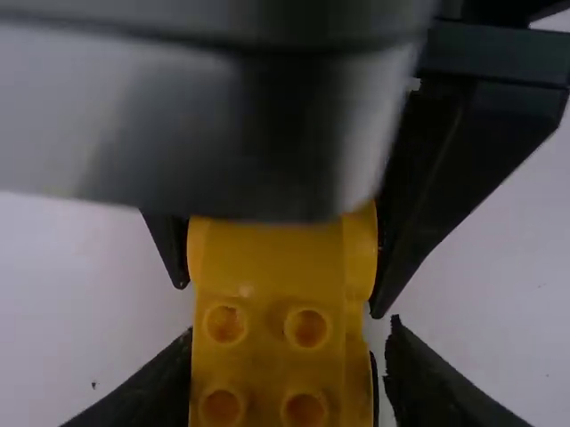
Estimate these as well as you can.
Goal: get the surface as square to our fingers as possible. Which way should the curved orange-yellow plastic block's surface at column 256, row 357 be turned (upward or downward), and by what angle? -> turn it downward by 34 degrees
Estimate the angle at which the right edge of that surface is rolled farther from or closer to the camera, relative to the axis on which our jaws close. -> farther from the camera by 1 degree
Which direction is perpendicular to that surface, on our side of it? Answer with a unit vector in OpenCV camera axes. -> [0.00, -0.15, -0.99]
